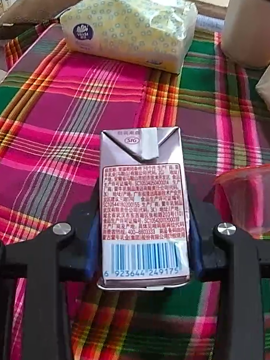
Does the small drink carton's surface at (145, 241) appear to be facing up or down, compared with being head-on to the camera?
Up
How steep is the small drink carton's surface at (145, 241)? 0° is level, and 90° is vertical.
7 degrees
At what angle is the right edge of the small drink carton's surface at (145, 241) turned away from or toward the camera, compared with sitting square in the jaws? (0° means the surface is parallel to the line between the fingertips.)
Toward by 3 degrees
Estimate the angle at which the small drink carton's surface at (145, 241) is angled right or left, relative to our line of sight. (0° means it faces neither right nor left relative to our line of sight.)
Left by 2 degrees
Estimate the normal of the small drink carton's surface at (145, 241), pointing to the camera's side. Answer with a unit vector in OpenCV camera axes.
x=-0.07, y=-0.40, z=-0.91
